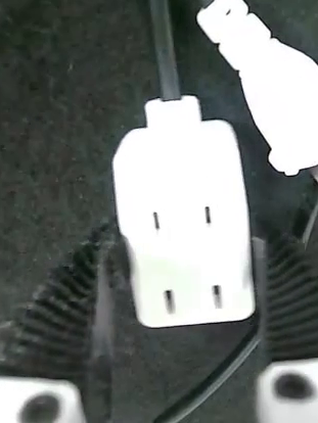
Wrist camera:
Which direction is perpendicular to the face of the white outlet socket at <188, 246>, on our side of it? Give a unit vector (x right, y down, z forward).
x=-0.08, y=0.45, z=-0.89
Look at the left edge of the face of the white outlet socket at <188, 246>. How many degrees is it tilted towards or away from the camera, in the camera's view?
Away by 1°
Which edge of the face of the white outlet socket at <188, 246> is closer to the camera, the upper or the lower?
Upper
